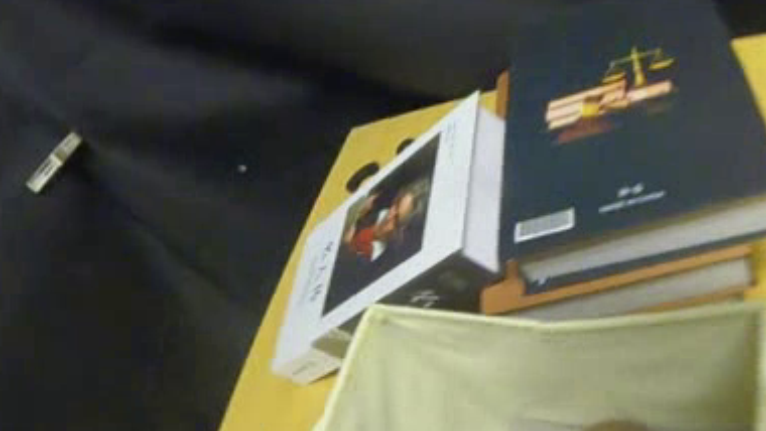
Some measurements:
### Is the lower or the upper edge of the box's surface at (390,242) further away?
Upper

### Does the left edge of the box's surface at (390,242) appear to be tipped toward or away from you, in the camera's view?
Away

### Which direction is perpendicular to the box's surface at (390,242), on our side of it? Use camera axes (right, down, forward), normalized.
[-0.81, -0.47, -0.34]

